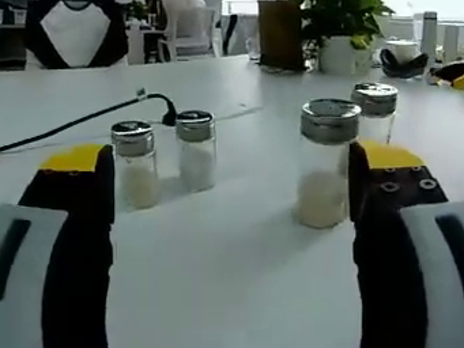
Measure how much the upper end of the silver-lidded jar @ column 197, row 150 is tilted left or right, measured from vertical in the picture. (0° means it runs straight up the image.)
3° left.

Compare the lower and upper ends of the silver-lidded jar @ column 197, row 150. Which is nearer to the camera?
Upper.

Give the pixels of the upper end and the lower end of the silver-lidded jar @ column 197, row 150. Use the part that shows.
column 195, row 110 and column 199, row 191

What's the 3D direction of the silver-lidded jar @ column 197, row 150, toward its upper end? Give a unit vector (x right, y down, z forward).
[-0.02, -0.88, -0.48]

